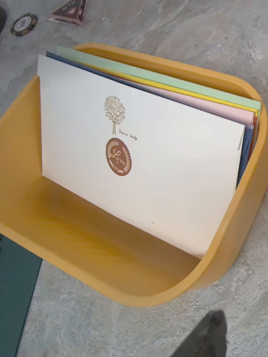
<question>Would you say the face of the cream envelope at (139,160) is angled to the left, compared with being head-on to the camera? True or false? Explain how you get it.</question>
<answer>Normal (right, down, forward): x=-0.74, y=0.21, z=-0.64
Result: True.</answer>
